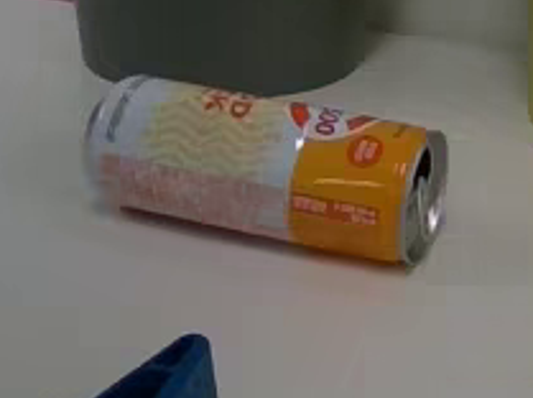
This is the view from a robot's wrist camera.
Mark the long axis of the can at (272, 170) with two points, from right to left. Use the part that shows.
(445, 202) and (84, 136)
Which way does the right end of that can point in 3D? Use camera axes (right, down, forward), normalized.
(0.89, 0.19, -0.40)
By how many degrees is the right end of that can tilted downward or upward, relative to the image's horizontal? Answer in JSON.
{"direction": "down", "degrees": 10}
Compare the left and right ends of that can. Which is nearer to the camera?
The right end
